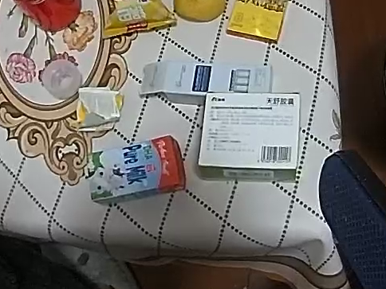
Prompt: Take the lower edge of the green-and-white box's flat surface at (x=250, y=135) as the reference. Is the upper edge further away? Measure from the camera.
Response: Yes.

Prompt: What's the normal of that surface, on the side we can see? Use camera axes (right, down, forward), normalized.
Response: (-0.18, -0.25, -0.95)

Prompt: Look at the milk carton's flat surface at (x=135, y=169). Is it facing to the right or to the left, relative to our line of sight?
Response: To the left.

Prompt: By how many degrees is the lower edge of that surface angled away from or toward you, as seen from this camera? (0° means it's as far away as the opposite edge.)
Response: Toward me by 13°.

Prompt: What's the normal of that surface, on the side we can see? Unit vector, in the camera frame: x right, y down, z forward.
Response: (-0.14, -0.26, -0.96)

